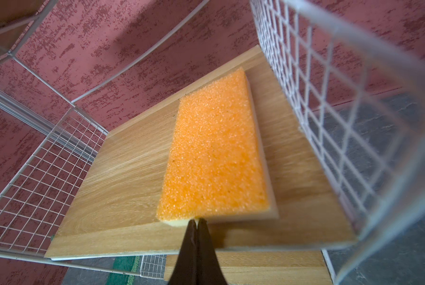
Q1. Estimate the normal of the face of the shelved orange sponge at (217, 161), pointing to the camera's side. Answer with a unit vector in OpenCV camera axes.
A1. (-0.44, -0.54, -0.72)

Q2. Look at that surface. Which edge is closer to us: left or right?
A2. Right.

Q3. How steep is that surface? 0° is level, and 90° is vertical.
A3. 3 degrees.

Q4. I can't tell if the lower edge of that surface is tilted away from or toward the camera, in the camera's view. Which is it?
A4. Toward.

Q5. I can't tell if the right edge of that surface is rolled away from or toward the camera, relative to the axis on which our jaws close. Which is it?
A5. Toward.

